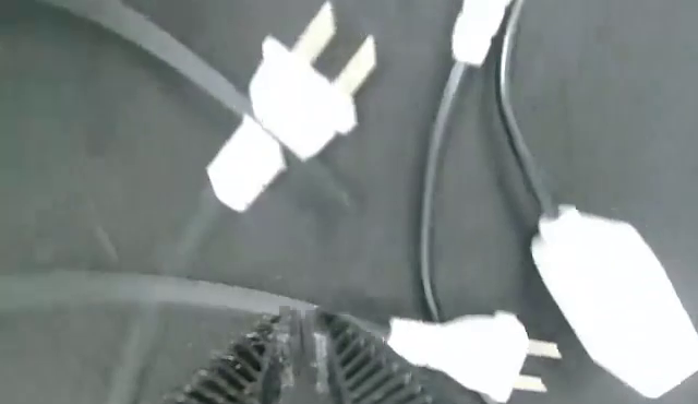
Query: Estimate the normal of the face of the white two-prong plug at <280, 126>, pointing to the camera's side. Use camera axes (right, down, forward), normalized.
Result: x=0.14, y=0.18, z=-0.97
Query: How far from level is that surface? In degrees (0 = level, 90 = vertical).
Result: 2°
